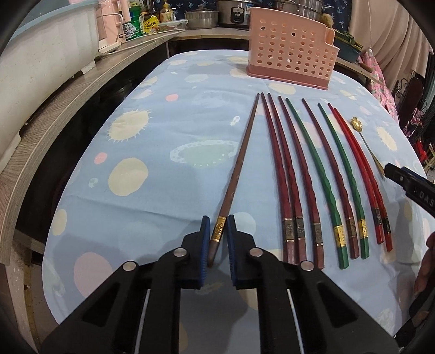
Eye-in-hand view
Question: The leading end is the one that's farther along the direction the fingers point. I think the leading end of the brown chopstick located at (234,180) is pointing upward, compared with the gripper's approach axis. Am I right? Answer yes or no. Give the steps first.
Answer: Ends: upper (258,93); lower (206,266)
Axis, lower to upper (right, down, forward): x=0.30, y=-0.80, z=0.52
Fingers: x=-0.01, y=-0.27, z=0.96
Result: yes

